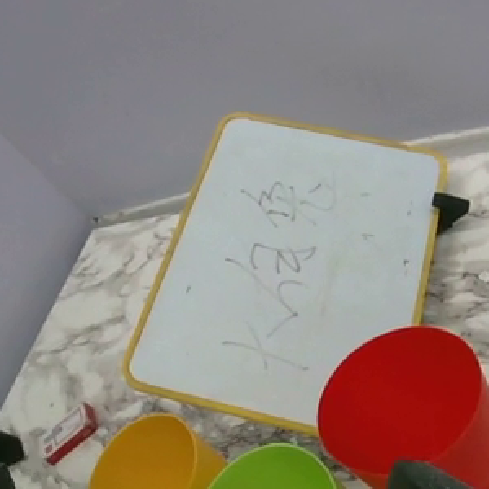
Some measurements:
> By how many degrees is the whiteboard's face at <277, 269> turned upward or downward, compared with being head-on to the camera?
36° upward
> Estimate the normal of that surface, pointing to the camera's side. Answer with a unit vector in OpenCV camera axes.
[0.02, -0.62, -0.78]
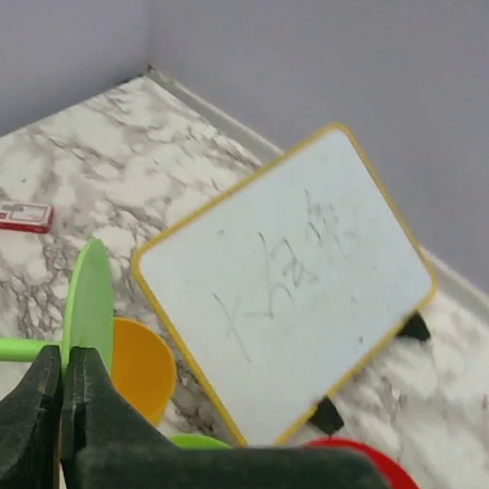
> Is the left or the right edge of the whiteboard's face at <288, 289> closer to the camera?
the left edge
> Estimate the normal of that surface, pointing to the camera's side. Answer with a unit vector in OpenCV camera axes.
[0.57, -0.23, -0.79]
